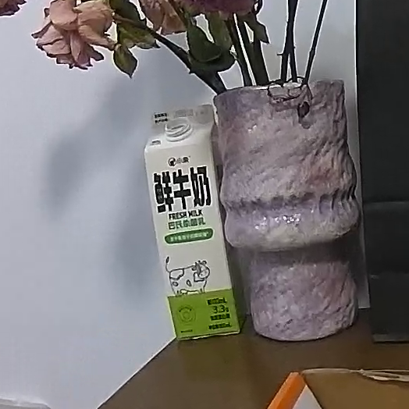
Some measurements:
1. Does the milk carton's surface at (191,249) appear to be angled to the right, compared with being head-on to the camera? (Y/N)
N
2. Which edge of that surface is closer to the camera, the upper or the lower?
upper
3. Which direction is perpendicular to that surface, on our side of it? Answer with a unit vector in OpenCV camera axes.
[-0.22, 0.13, -0.97]
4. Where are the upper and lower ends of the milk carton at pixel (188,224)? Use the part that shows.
(172,109) and (211,337)
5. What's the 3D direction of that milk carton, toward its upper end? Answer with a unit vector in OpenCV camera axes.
[-0.17, -0.98, -0.08]
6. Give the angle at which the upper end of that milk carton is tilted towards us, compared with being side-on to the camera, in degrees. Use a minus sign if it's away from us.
6
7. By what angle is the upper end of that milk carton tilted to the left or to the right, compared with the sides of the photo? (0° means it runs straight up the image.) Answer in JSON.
{"direction": "left", "degrees": 10}
